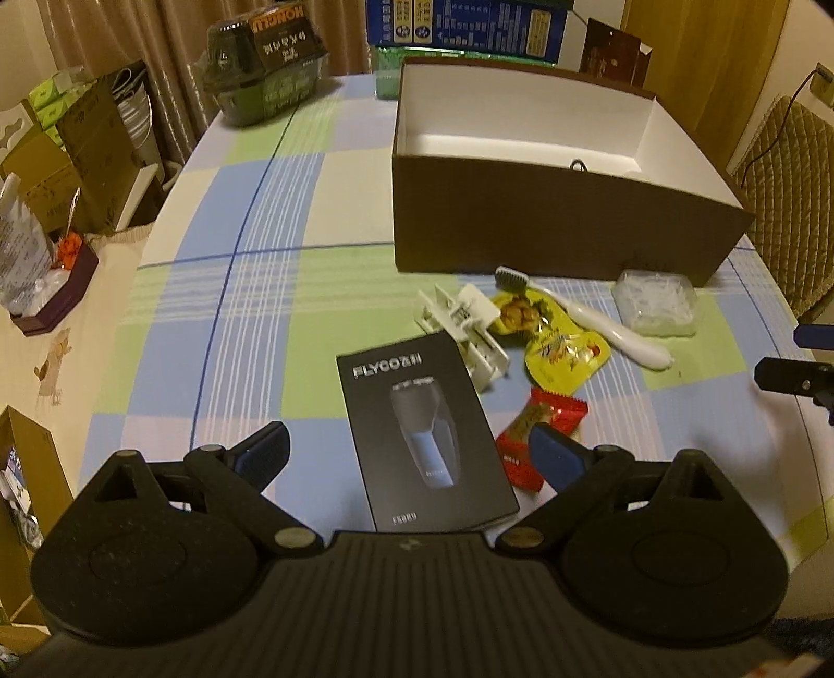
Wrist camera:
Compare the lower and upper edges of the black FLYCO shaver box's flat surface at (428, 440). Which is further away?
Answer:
Upper
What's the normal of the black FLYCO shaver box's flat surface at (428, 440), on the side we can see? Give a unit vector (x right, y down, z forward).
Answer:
x=0.01, y=-0.54, z=-0.84
